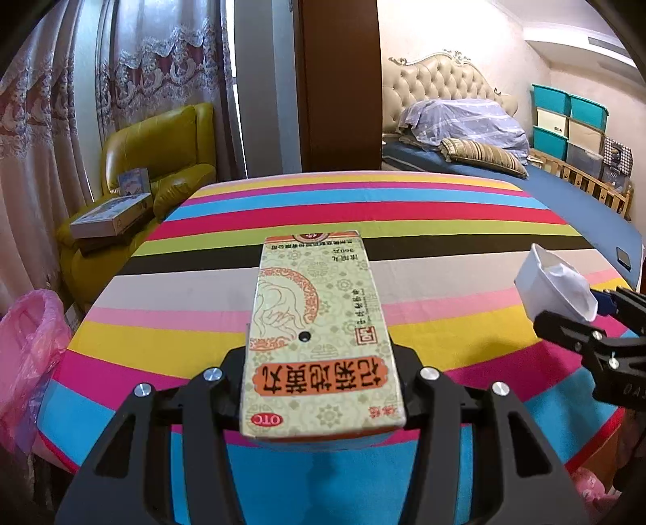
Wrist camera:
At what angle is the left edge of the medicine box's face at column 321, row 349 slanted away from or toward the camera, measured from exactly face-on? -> away by 3°
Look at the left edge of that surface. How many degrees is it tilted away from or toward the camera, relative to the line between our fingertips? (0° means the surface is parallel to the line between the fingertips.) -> away by 3°
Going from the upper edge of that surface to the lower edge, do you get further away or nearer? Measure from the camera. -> nearer
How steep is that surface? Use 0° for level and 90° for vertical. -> 7°
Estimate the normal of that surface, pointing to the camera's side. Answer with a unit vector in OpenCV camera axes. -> [-0.05, -0.73, -0.68]
